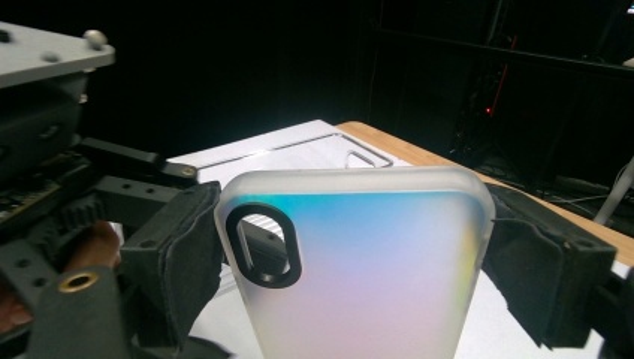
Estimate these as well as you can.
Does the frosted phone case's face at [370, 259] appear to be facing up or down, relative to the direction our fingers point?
Down.
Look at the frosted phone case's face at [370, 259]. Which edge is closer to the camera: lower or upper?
Upper.
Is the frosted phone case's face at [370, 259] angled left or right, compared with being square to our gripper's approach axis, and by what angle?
4 deg left.
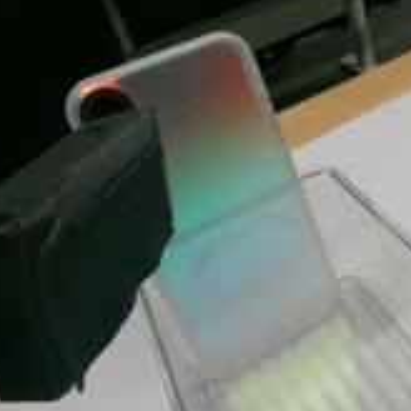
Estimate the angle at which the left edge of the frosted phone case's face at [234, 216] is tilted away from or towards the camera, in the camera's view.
16 deg towards.
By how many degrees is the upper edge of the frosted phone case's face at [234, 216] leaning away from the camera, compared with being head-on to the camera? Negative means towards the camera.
-21
